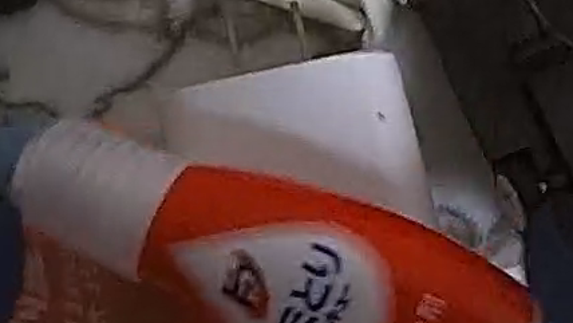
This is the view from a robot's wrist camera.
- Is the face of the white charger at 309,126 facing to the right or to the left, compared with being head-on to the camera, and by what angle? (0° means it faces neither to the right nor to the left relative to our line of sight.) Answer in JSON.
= {"direction": "right", "degrees": 2}
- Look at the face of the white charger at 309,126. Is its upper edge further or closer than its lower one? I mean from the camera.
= Further
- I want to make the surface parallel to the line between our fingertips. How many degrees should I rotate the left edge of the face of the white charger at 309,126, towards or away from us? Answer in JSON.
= {"turn": "towards", "degrees": 2}
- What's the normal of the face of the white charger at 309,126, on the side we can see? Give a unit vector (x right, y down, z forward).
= (0.00, -0.20, -0.98)
